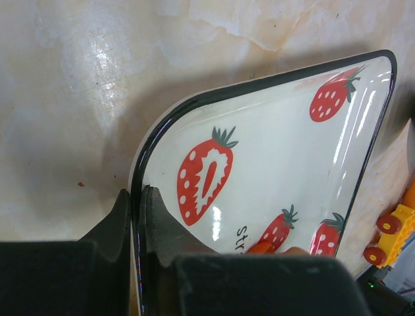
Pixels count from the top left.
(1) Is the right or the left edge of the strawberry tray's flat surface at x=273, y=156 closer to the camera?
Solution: left
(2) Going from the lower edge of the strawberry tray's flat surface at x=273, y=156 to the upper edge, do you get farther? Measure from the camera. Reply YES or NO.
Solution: NO
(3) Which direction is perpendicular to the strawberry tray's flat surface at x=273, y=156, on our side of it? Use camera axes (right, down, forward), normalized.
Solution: x=0.66, y=0.38, z=-0.64
